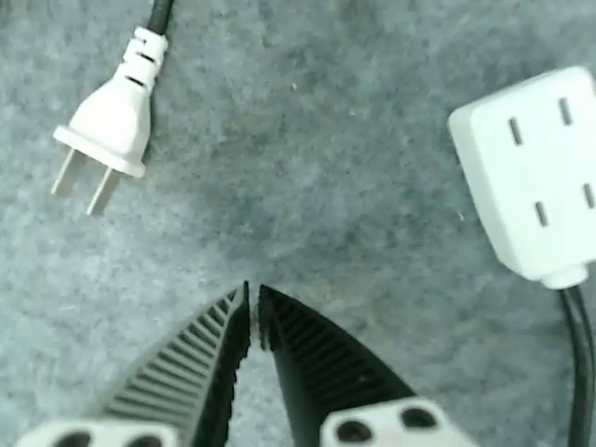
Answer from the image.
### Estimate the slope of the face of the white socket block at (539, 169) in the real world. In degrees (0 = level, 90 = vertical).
2°

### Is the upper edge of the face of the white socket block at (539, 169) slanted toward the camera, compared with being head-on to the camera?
yes

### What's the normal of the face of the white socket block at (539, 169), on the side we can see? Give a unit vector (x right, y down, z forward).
[-0.05, 0.24, -0.97]

